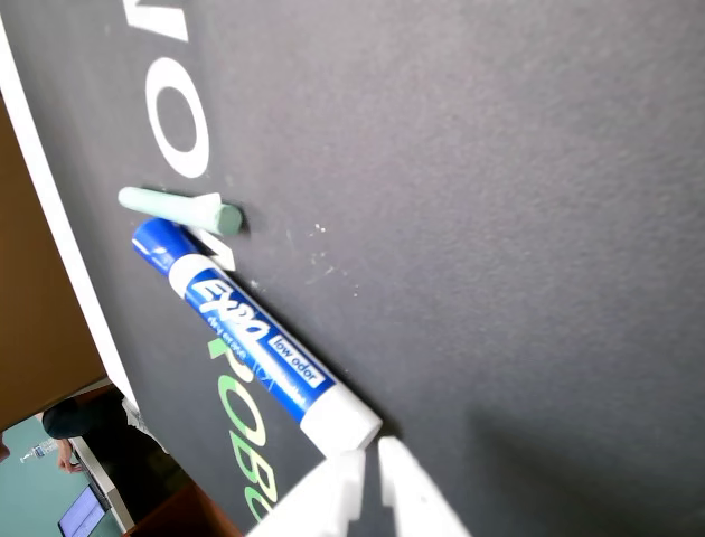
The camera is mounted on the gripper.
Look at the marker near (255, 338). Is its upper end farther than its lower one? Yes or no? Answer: Yes.
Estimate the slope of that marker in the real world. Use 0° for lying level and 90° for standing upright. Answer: 1°.
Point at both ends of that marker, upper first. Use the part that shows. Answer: (143, 222) and (362, 450)
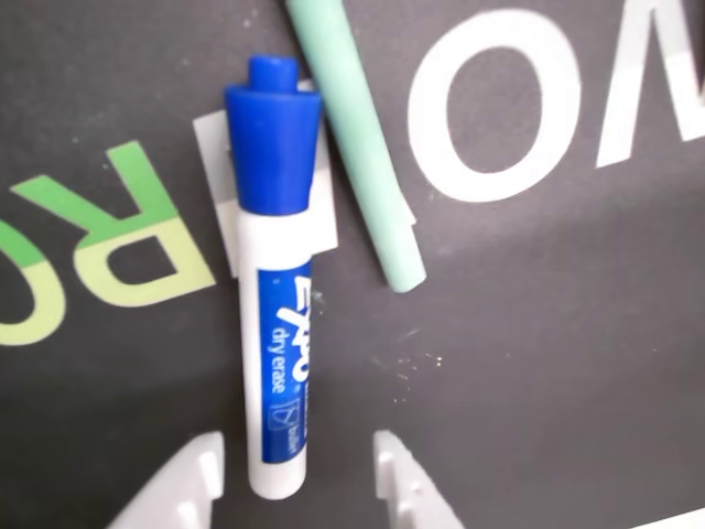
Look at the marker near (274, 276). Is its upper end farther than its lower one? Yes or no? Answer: No.
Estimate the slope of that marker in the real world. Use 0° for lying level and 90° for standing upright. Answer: 0°.
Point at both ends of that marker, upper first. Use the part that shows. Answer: (268, 56) and (278, 499)
